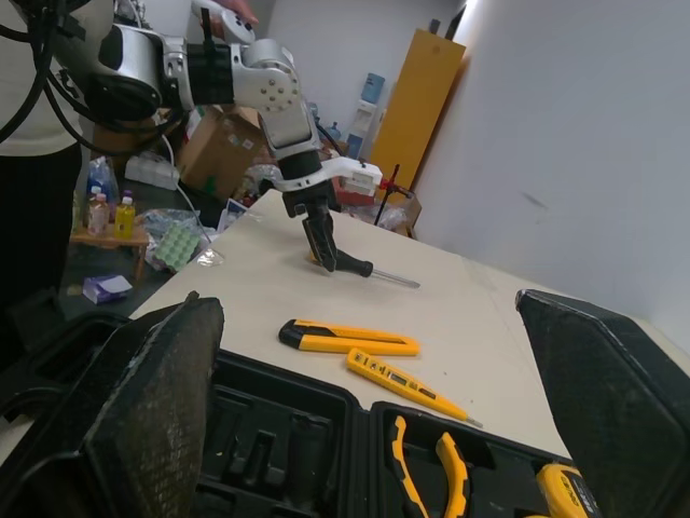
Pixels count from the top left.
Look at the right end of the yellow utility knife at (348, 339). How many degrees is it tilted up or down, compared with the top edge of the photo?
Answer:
down by 6°
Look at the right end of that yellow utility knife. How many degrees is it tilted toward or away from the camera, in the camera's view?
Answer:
away by 30°
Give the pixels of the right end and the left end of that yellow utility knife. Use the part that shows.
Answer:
(419, 346) and (278, 332)
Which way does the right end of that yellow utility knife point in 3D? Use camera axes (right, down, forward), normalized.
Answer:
[0.88, 0.17, 0.45]
